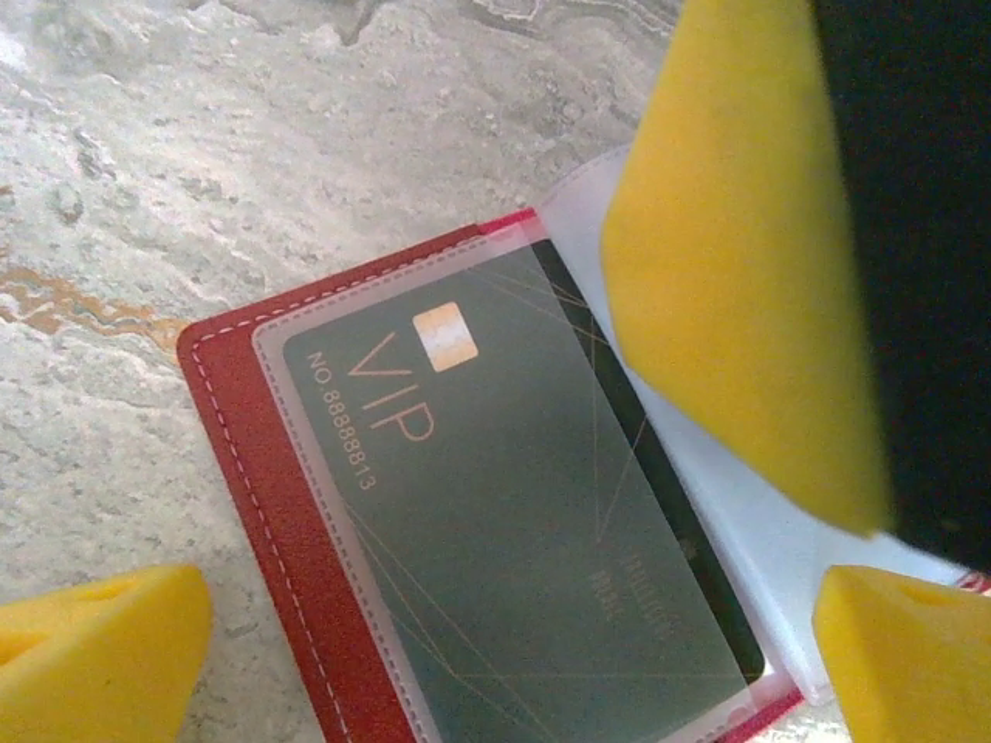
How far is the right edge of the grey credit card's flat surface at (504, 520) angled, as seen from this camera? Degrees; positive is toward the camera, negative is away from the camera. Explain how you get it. Normal (right, down, forward): [0.10, -0.19, -0.98]
Result: -6
